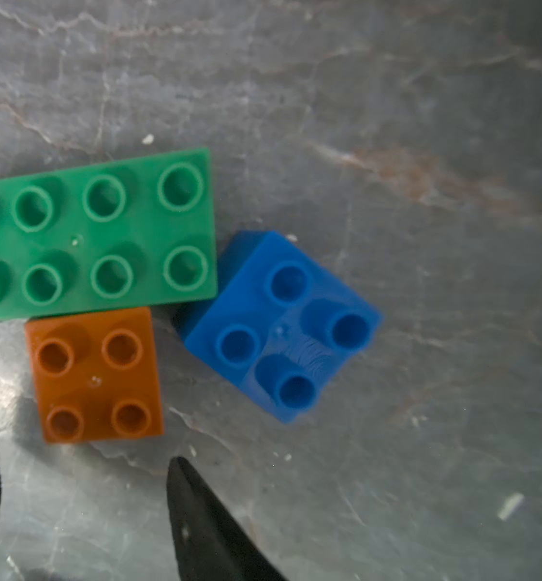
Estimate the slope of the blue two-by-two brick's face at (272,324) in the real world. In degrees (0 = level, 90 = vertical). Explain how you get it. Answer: Normal (right, down, forward): [0.37, 0.17, -0.91]
Up: [0.40, 0.17, -0.90]
Result: 2°
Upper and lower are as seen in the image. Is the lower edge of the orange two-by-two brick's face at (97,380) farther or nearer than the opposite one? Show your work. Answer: Normal (right, down, forward): [0.43, 0.13, -0.89]
Result: farther
